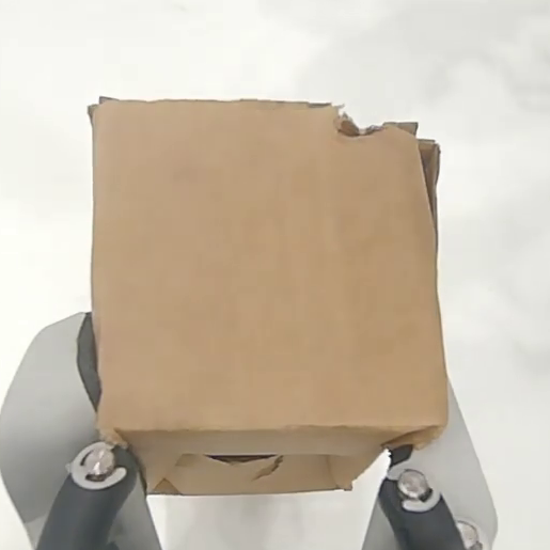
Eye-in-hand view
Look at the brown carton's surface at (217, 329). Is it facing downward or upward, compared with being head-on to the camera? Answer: Up
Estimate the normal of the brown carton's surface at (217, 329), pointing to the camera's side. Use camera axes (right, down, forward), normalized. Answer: x=0.10, y=-0.41, z=-0.91
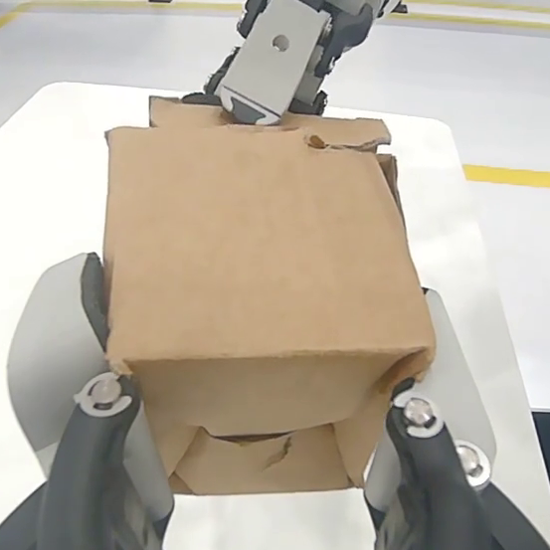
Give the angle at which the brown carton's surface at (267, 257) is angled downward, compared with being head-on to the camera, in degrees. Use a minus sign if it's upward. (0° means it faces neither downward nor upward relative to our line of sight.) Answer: -39
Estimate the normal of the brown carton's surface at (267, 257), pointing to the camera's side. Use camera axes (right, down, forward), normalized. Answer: x=0.08, y=-0.60, z=-0.80
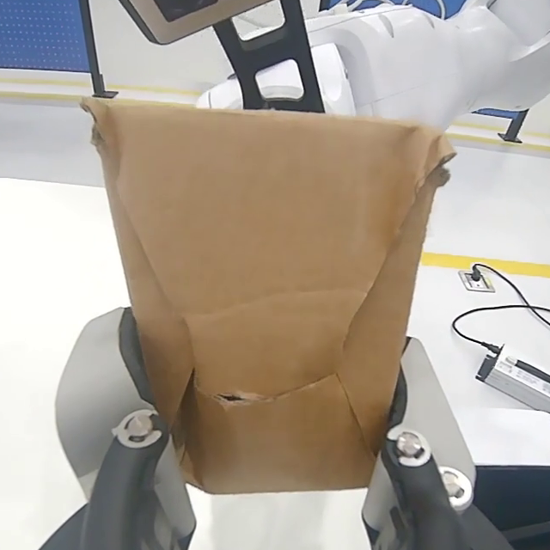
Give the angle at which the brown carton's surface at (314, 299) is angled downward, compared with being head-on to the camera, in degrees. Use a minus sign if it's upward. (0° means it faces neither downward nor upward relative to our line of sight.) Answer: 20
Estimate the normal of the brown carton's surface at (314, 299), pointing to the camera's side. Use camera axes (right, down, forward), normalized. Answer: x=0.01, y=0.29, z=-0.96
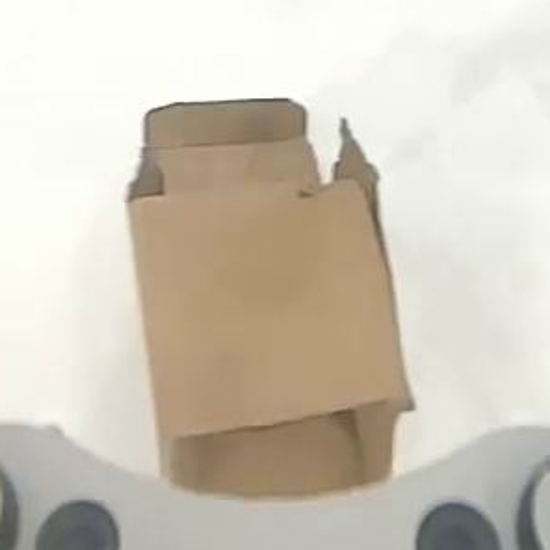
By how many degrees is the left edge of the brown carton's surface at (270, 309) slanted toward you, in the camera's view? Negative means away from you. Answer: 1
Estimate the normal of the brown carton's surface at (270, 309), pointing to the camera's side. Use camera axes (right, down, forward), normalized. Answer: x=0.02, y=-0.44, z=-0.90
